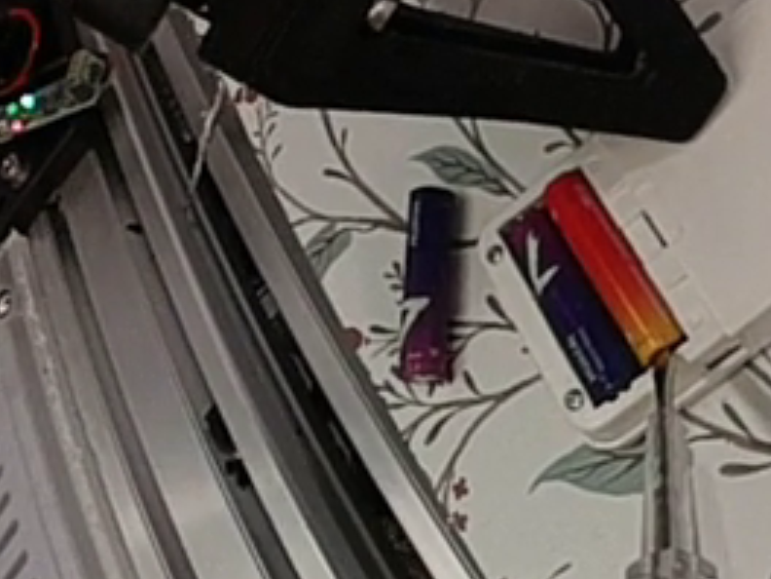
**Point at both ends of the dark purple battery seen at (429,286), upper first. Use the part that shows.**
(435,188) and (425,383)

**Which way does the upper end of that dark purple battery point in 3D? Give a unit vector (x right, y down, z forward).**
[0.06, -0.94, 0.33]

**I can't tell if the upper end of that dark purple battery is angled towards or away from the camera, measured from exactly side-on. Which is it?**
away

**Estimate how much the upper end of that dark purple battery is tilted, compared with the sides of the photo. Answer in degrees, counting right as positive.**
3

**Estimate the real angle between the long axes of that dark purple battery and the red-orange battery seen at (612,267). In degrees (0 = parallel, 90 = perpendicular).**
29 degrees

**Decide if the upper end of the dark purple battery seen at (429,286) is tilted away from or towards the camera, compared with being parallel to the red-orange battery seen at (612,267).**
towards

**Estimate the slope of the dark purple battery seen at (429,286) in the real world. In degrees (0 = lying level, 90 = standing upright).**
0 degrees

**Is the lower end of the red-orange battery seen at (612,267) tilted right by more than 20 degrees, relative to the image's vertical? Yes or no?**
yes

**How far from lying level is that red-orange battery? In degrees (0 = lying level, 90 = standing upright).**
2 degrees

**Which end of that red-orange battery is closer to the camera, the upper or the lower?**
lower

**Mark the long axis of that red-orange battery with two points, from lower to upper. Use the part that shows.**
(668,355) and (557,178)

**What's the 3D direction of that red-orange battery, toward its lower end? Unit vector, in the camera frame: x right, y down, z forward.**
[0.36, 0.76, -0.54]

